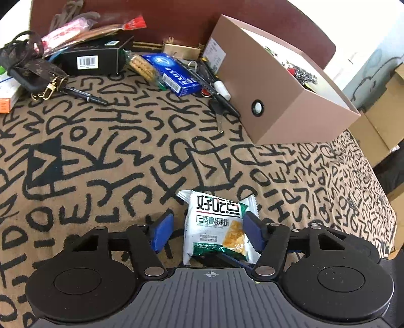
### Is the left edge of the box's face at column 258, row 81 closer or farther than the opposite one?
Farther

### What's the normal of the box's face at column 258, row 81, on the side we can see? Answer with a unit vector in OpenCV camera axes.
x=-0.88, y=0.12, z=-0.45

